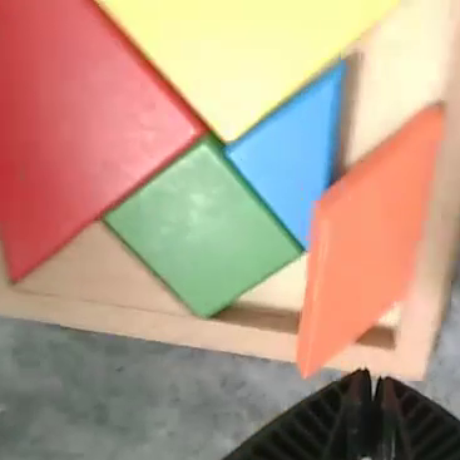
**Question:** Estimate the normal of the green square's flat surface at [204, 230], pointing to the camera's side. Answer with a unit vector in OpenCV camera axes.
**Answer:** [-0.34, 0.39, -0.86]

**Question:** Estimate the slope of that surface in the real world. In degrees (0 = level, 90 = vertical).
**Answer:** 4 degrees

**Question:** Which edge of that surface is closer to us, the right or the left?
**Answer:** right

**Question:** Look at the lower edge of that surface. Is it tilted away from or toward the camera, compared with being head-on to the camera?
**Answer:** away

